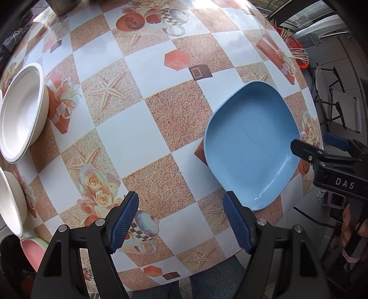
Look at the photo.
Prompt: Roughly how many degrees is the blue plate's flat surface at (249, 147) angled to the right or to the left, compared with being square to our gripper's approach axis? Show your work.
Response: Normal (right, down, forward): (0.16, 0.06, -0.99)
Fingers: (-0.03, -0.21, 0.98)
Result: To the right by 7°

